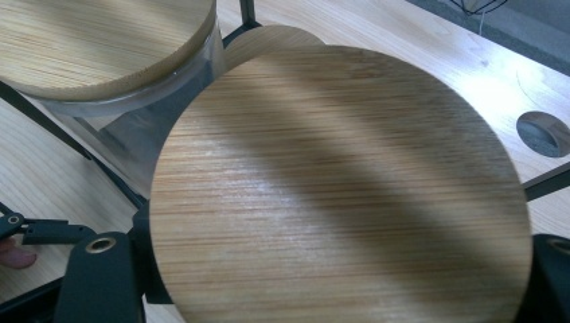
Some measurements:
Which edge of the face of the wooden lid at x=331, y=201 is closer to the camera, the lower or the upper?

lower

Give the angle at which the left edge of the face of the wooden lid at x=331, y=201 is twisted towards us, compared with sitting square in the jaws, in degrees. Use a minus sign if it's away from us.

-1

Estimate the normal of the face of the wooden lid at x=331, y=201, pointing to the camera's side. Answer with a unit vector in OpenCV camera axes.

x=-0.01, y=-0.32, z=-0.95

